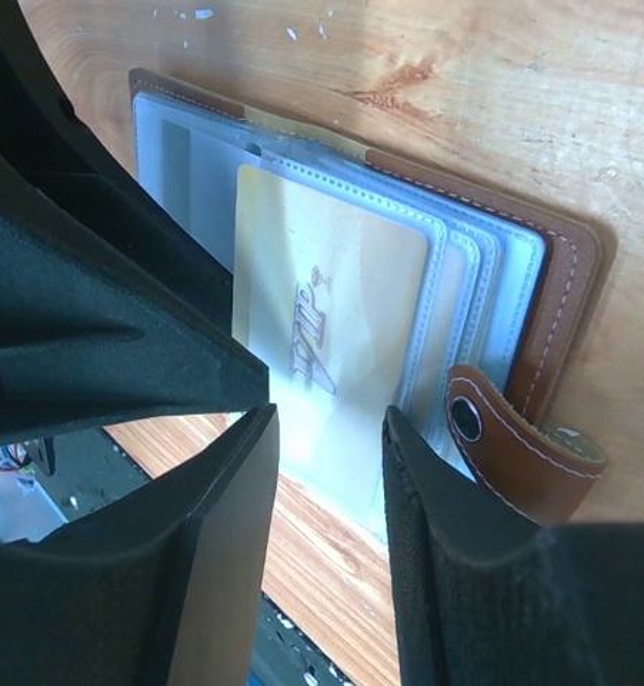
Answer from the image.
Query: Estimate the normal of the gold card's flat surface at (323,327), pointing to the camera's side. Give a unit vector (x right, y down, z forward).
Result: x=-0.65, y=0.33, z=-0.68
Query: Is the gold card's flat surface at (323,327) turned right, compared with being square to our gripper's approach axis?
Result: Nope.
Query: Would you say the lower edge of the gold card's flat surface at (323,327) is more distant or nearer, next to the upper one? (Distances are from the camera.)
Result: More distant.
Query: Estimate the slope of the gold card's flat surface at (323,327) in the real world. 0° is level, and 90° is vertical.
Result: 6 degrees.
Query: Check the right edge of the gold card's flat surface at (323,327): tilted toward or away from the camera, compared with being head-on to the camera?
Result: Toward.
